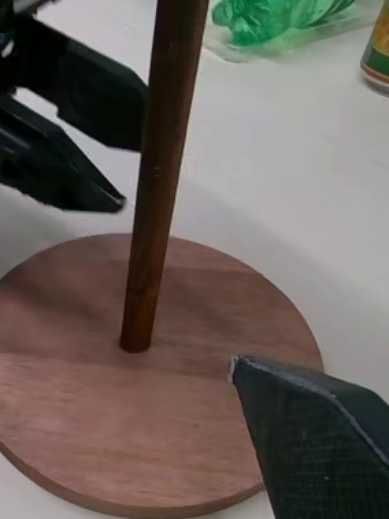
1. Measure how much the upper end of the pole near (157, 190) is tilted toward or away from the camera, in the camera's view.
Toward the camera by 37 degrees.
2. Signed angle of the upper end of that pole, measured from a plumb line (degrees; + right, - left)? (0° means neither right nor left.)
1
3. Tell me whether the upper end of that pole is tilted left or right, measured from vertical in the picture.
Right.
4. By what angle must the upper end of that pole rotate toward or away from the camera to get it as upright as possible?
0 degrees.
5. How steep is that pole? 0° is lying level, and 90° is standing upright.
89 degrees.
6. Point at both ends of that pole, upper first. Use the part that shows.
(184, 0) and (133, 352)
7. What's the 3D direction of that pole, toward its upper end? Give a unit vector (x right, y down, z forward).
(0.15, -0.75, -0.64)
